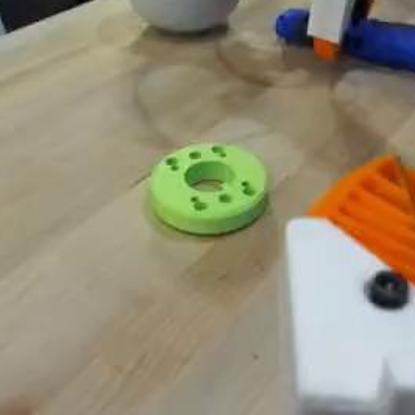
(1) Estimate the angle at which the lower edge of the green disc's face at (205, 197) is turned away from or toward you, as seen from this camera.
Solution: Toward by 48 degrees.
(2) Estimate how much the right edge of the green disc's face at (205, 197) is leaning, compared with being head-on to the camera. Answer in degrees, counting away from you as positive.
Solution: -4
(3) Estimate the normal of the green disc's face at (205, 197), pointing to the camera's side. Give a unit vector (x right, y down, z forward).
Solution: (-0.04, -0.74, -0.68)
